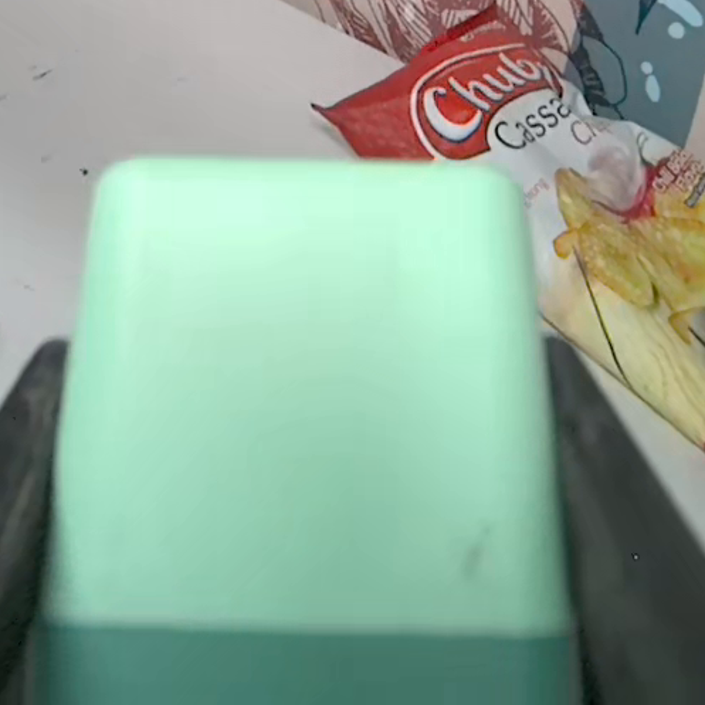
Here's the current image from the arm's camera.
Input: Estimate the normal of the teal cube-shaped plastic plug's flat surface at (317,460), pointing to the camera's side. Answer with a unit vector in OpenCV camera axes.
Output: [0.08, -0.12, -0.99]
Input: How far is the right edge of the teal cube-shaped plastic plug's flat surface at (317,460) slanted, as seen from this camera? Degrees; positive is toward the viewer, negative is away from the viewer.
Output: -3
